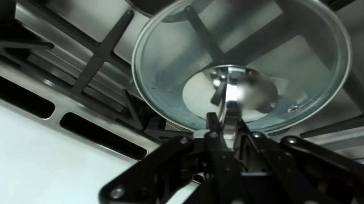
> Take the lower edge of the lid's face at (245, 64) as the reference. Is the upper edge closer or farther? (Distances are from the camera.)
closer
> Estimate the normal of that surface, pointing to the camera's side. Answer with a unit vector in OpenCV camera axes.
[-0.11, 0.58, -0.81]
